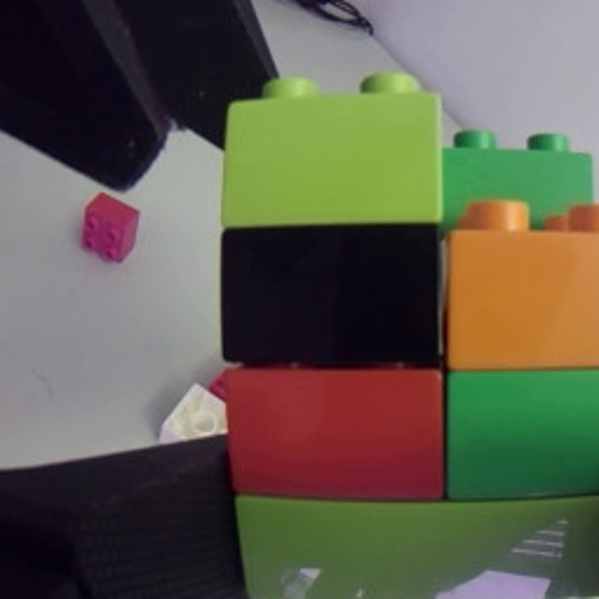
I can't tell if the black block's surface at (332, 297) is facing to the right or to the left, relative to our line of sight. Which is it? Left
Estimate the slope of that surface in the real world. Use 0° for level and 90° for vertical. 54 degrees
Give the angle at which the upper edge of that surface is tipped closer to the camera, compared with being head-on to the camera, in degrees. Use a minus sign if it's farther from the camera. 1
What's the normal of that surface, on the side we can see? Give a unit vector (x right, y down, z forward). [-0.23, 0.02, -0.97]
